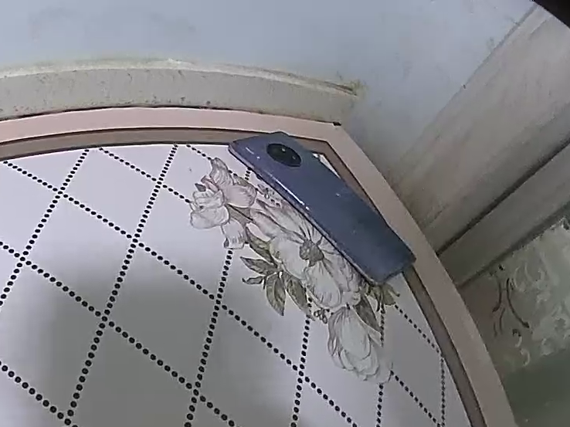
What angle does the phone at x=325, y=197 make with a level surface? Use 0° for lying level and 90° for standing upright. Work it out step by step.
Ends: left x=243, y=128; right x=398, y=275
Axis, right to left (right, down, forward): x=-0.68, y=-0.69, z=0.26
Up: x=0.43, y=-0.68, z=-0.60
Result: 1 degree
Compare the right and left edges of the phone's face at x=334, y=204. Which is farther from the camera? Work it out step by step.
Normal (right, down, forward): x=0.44, y=-0.66, z=-0.61
Result: the right edge
